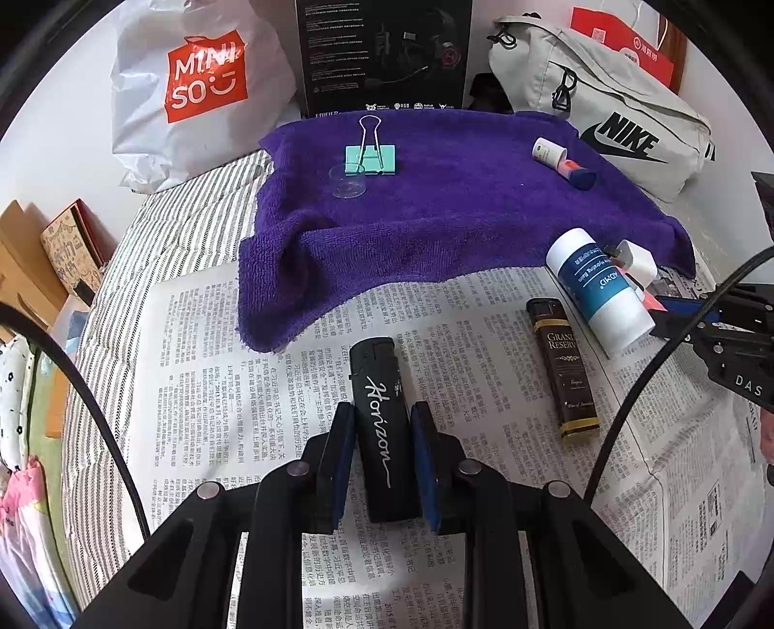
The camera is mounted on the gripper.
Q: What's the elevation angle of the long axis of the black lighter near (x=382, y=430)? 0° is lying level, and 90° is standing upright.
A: 1°.
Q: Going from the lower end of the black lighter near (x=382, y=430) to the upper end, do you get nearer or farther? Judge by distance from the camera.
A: Farther.
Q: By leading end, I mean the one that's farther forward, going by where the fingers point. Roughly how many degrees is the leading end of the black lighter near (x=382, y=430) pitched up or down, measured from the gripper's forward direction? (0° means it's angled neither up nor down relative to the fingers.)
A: Up by 41°.
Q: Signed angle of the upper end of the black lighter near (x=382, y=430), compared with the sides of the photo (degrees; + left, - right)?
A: 8
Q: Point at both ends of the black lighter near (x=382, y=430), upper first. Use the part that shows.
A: (x=368, y=338) and (x=396, y=522)
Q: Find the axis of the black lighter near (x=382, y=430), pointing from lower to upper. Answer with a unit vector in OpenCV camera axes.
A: [-0.15, -0.79, 0.60]
